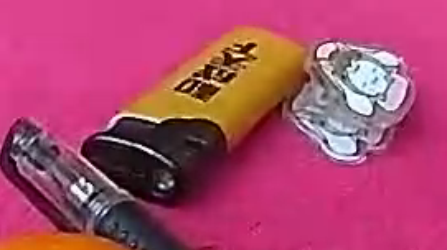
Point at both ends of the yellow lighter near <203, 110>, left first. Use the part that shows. <109, 186> and <298, 35>
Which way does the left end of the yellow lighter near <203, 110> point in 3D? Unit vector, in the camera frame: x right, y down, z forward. (-0.45, 0.39, -0.80)
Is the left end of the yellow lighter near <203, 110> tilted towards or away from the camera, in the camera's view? Towards.
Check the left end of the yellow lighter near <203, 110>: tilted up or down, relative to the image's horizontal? Down.
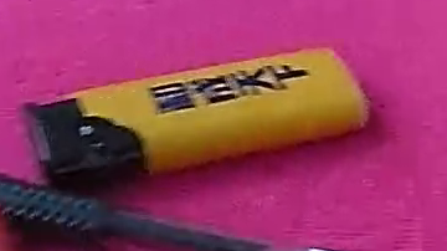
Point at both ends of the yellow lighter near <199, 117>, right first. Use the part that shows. <363, 84> and <33, 153>
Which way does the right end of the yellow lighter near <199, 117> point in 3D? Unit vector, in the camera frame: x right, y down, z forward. (0.91, -0.20, 0.36)
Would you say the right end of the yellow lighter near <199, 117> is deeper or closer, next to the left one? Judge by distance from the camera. Deeper.
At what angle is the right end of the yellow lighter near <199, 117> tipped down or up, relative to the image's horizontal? 12 degrees up.
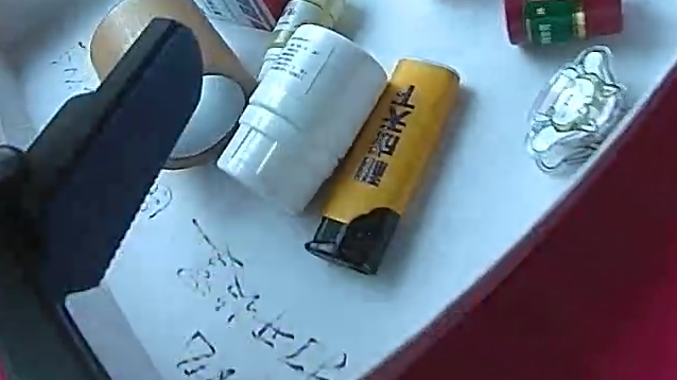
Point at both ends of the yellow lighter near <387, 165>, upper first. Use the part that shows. <437, 63> and <337, 266>
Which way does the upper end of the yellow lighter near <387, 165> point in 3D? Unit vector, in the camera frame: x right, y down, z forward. (0.45, -0.86, 0.23)
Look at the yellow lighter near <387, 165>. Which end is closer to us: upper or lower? Lower.
